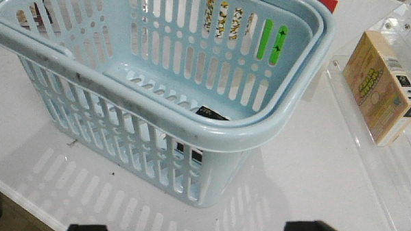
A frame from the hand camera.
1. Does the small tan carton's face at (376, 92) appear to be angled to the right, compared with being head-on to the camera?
no
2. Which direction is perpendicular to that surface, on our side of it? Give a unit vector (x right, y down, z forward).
x=-0.99, y=-0.03, z=-0.15
